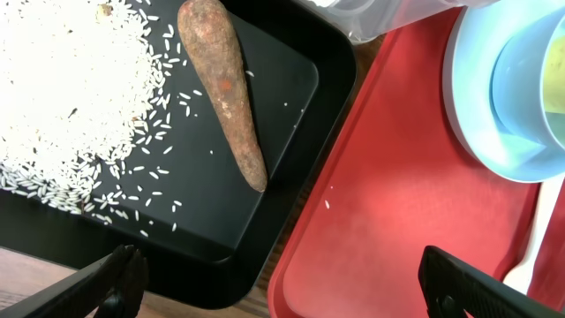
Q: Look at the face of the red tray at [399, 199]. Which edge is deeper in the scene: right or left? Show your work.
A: Normal (right, down, forward): x=0.23, y=0.14, z=-0.96
Result: Right.
